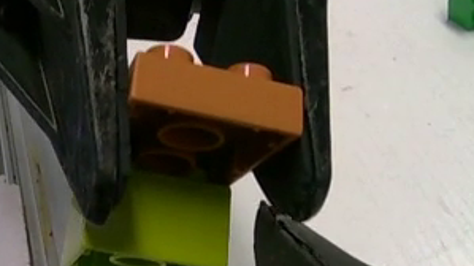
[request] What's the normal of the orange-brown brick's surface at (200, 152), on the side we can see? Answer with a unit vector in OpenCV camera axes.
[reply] [-0.04, 0.91, -0.42]
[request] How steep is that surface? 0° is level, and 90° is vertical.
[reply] 80°
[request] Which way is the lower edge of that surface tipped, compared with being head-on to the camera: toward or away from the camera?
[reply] Away
